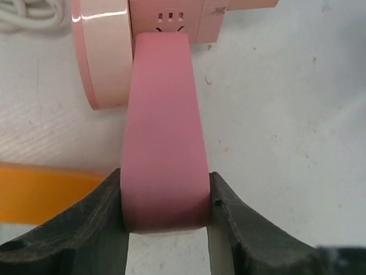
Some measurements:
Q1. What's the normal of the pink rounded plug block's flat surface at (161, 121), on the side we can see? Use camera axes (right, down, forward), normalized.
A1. [0.06, -0.69, -0.72]

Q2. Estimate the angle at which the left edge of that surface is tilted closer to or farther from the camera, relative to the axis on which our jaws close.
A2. Closer to the camera by 3°.

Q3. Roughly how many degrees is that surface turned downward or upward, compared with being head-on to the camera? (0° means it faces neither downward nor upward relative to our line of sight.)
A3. Upward by 47°.

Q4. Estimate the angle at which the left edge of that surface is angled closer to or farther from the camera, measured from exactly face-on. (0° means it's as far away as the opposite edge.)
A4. Closer to the camera by 1°.

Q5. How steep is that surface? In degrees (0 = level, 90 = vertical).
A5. 44°.

